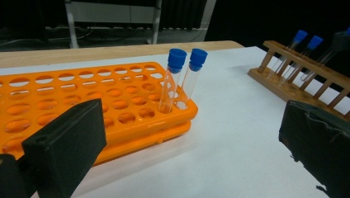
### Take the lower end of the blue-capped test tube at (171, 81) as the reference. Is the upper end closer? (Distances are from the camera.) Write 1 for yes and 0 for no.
1

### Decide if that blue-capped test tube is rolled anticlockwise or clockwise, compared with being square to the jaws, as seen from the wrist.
Clockwise.

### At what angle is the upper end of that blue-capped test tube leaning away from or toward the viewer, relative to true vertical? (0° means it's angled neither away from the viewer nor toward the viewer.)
2 degrees toward the viewer.

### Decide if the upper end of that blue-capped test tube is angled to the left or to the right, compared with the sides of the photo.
To the right.

